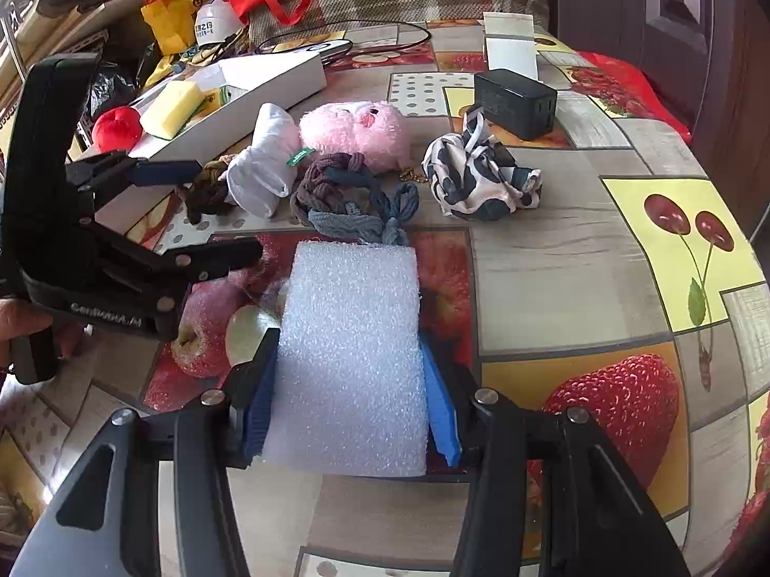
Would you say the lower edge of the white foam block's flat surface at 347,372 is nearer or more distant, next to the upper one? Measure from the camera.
nearer
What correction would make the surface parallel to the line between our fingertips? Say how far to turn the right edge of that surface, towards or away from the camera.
turn it 3° away from the camera
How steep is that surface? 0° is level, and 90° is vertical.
10°
